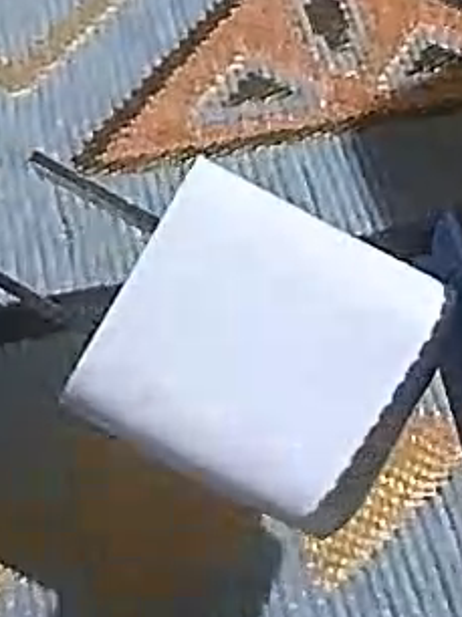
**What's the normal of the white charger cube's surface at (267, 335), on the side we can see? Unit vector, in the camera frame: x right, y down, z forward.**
(0.06, -0.18, -0.98)

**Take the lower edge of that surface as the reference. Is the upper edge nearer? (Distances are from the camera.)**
no

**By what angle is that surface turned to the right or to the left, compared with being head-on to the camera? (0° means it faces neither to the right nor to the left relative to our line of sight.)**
right by 5°

